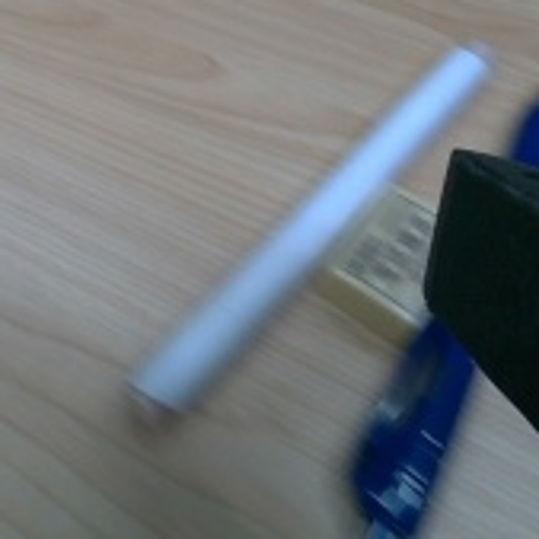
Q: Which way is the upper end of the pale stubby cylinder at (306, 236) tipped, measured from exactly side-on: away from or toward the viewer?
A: away
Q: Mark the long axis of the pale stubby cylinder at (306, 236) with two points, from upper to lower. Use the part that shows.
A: (483, 47) and (142, 410)
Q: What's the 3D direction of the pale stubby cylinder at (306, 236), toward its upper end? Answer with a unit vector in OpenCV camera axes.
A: [0.60, -0.64, 0.49]
